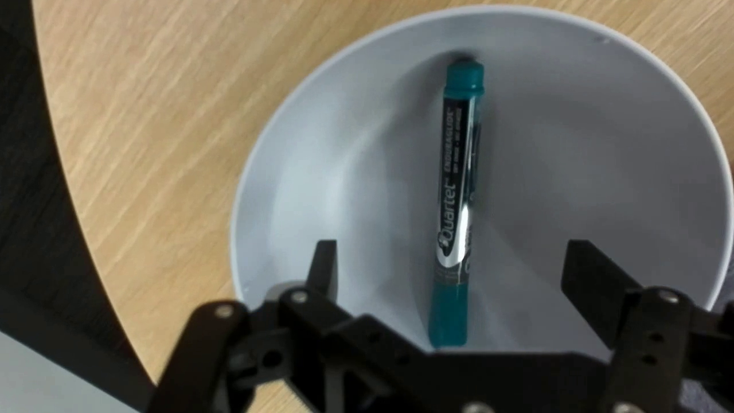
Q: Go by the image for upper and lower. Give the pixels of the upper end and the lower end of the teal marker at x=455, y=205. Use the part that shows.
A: x=464, y=59 and x=445, y=348
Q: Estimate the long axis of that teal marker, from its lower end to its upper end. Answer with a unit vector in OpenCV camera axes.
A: (-0.02, -0.92, -0.40)
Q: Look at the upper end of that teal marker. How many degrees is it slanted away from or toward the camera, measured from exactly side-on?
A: toward by 26 degrees
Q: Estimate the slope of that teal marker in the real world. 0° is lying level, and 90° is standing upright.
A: 3 degrees
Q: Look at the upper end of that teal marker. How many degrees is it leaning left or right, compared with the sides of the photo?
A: right by 4 degrees
